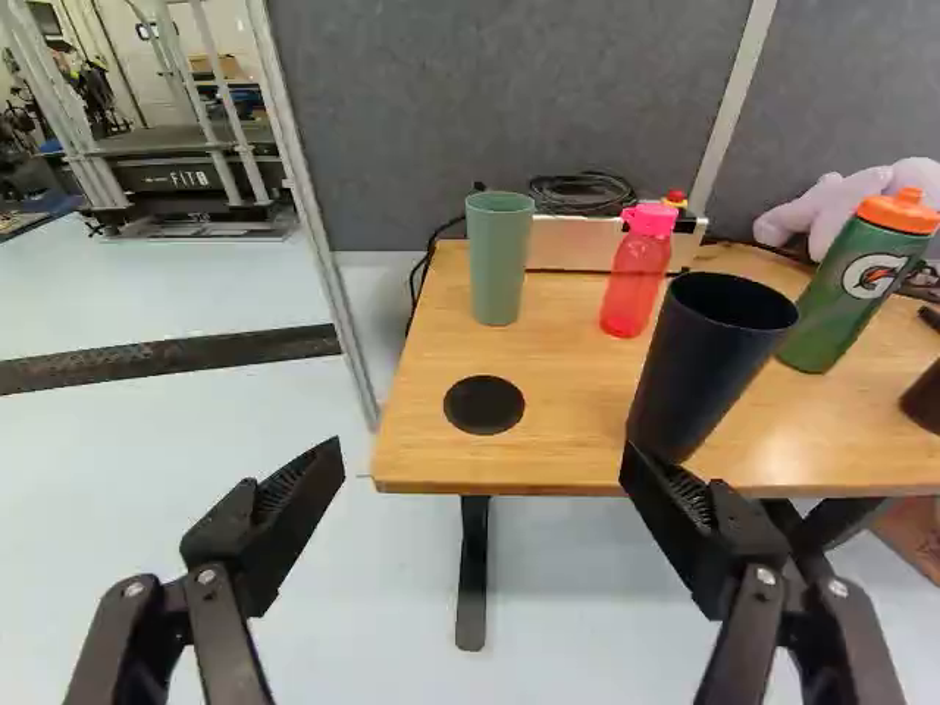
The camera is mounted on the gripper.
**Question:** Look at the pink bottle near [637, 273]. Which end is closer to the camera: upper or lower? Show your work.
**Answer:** Ends: upper [656, 203]; lower [619, 337]
Axis, lower to upper (right, down, forward): [-0.01, -0.83, -0.55]
Result: The upper end

